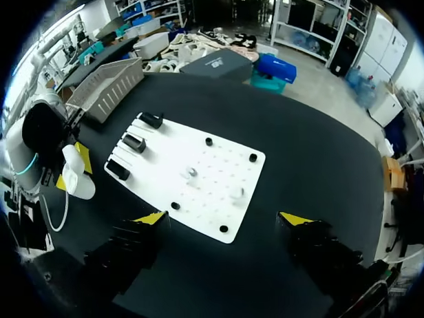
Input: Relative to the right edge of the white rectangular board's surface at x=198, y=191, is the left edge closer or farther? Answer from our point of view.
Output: Farther.
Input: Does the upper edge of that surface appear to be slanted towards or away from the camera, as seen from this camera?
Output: Away.
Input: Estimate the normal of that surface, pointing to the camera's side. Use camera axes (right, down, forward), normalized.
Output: x=-0.09, y=-0.41, z=-0.91
